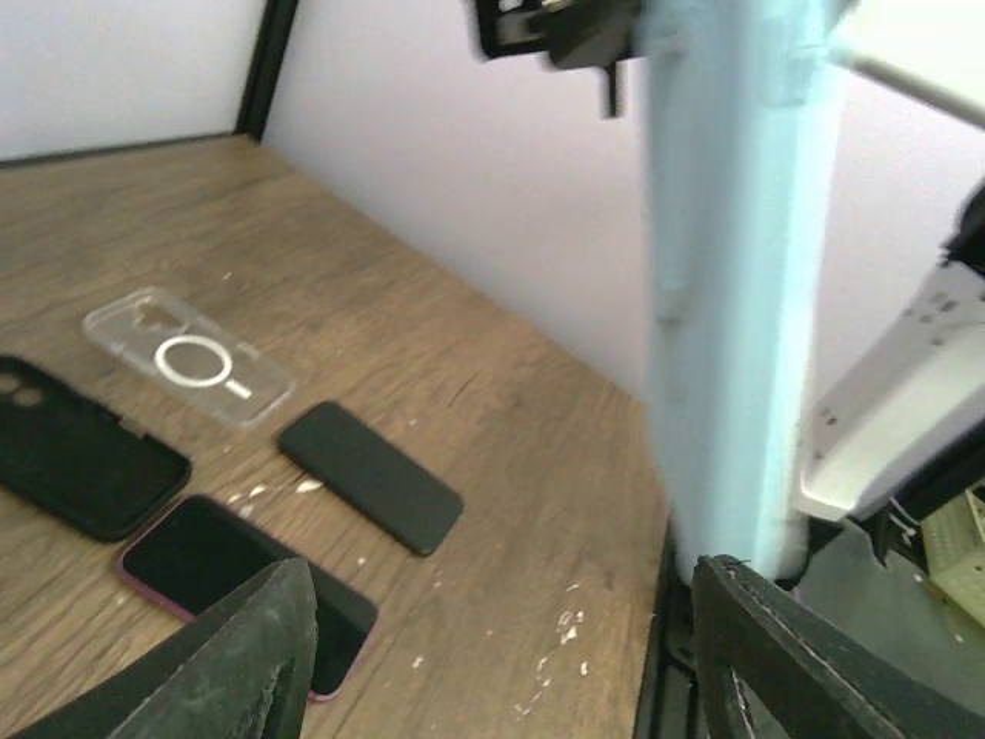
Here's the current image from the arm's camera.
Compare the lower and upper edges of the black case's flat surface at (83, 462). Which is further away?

upper

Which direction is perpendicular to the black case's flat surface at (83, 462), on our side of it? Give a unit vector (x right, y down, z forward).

x=0.44, y=-0.73, z=-0.53

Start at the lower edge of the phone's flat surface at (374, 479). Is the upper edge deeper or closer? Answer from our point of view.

deeper

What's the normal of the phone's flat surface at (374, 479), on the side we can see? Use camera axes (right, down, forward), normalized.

x=0.45, y=-0.69, z=-0.56

